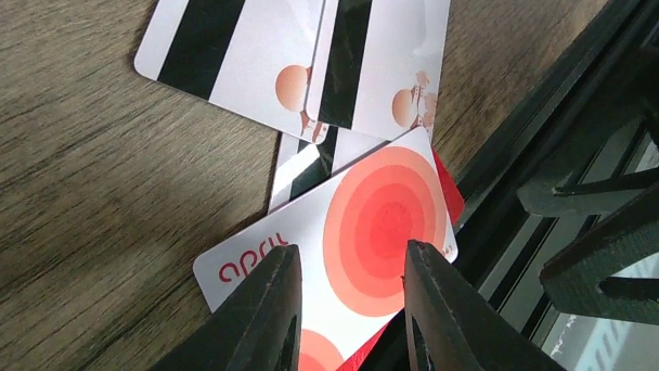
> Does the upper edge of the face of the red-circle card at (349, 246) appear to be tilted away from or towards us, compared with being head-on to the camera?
towards
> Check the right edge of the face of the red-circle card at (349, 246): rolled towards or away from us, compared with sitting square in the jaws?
away
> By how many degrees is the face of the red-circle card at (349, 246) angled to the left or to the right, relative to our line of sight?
38° right
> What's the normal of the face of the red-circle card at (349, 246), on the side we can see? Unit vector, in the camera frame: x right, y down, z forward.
[0.56, 0.13, -0.82]
